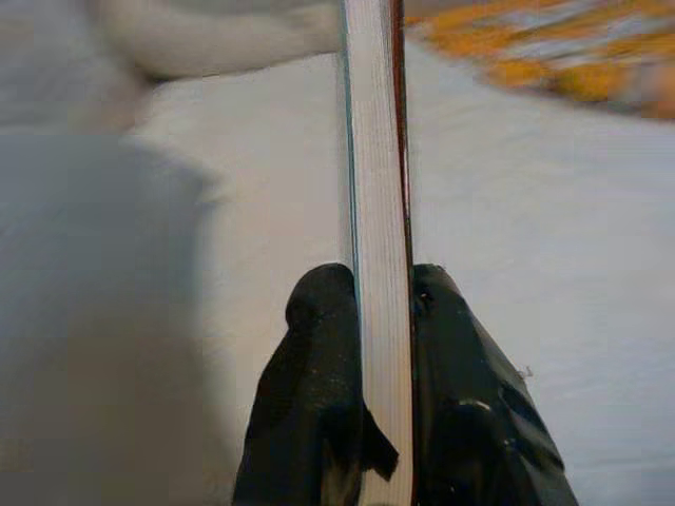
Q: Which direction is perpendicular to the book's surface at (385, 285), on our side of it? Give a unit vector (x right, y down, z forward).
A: (-0.02, -0.35, -0.94)
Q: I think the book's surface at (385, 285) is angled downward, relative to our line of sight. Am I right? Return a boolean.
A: False
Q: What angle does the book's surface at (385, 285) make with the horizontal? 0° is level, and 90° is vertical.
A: 30°.
